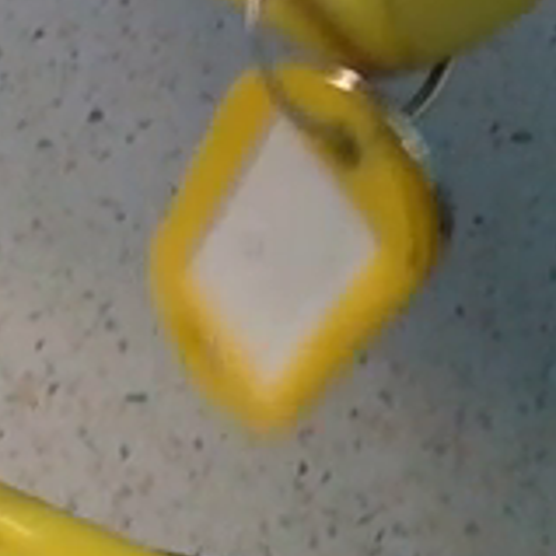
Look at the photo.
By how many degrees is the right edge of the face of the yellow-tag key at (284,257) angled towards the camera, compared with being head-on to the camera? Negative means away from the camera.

51

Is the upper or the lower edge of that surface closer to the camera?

Upper

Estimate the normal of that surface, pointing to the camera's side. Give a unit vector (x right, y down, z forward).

[-0.75, 0.28, -0.60]

